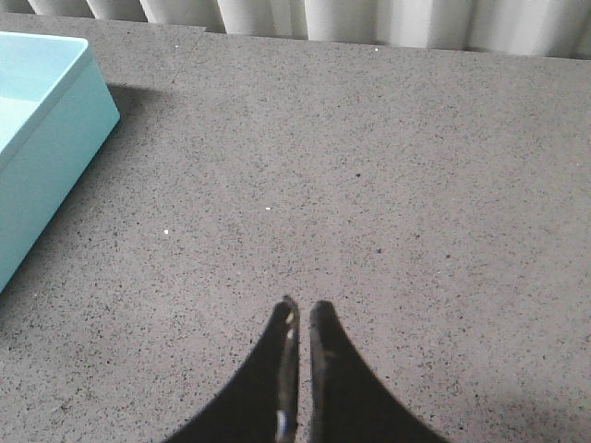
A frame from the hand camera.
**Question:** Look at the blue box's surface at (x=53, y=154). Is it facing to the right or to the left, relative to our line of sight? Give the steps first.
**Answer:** Normal (right, down, forward): x=0.97, y=0.21, z=-0.15
Result: to the right

